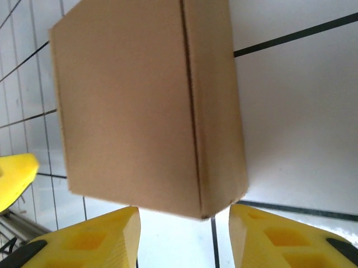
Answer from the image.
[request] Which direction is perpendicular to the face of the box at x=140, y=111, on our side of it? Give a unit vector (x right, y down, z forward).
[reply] x=-0.62, y=0.07, z=-0.78
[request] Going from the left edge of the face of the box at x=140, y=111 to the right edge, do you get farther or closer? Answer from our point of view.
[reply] Closer.
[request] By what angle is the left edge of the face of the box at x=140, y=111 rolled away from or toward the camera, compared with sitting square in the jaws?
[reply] 37 degrees away.
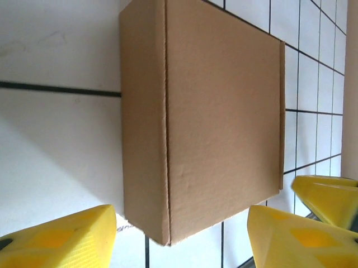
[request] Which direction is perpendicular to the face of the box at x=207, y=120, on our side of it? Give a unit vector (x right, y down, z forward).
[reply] x=0.66, y=0.03, z=-0.75
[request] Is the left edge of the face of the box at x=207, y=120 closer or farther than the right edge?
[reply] Closer.
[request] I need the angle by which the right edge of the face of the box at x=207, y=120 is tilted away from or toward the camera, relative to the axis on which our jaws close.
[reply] 41 degrees away.
